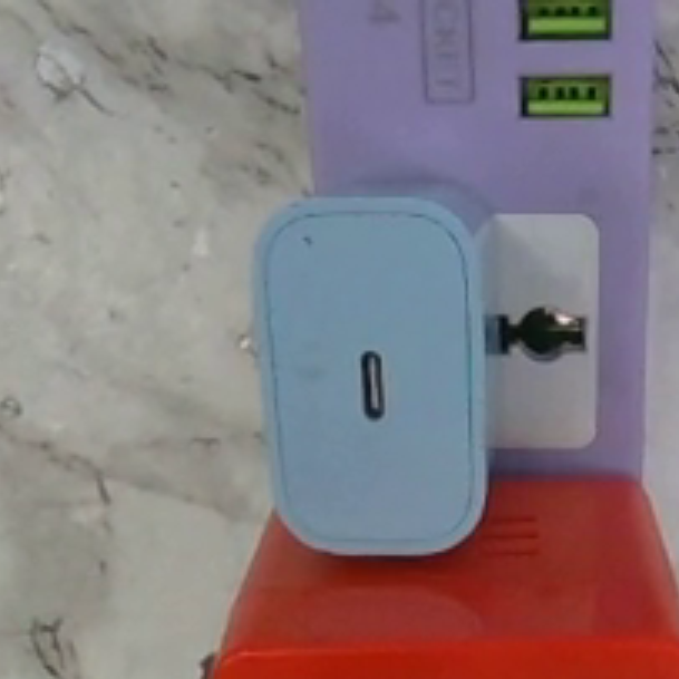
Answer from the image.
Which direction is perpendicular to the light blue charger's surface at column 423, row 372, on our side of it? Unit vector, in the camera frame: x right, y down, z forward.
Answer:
[-0.17, 0.14, -0.98]
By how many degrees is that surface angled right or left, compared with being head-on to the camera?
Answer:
left by 6 degrees
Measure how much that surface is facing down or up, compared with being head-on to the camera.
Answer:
down by 9 degrees
